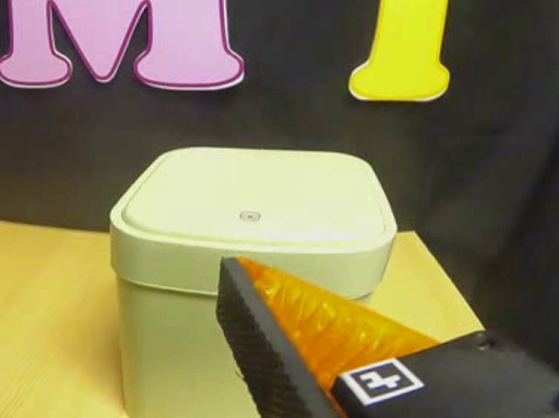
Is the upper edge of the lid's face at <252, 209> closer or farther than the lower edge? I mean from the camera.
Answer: farther
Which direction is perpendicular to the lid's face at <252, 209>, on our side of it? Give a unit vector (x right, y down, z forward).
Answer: x=0.08, y=-0.89, z=-0.46
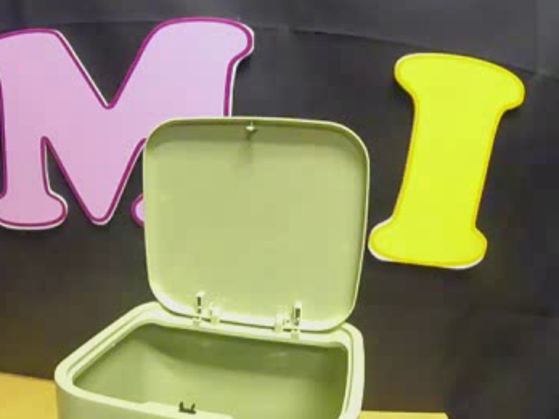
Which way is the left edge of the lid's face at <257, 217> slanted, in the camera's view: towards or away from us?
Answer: away
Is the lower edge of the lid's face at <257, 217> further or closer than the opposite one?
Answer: further
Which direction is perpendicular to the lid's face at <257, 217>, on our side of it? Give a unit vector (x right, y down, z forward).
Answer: x=-0.21, y=0.18, z=-0.96
